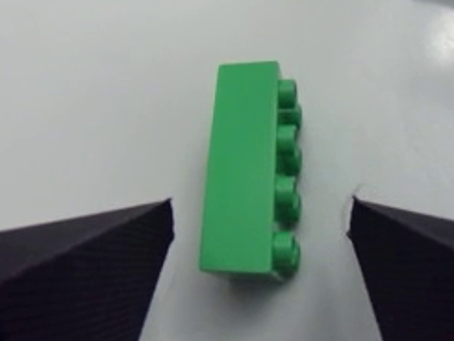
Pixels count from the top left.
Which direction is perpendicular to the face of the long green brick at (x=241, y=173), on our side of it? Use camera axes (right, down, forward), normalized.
[-0.27, -0.34, -0.90]

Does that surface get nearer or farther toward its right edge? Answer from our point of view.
Nearer.

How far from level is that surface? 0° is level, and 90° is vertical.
1 degree.

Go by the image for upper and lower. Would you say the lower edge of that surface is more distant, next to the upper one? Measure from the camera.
No.

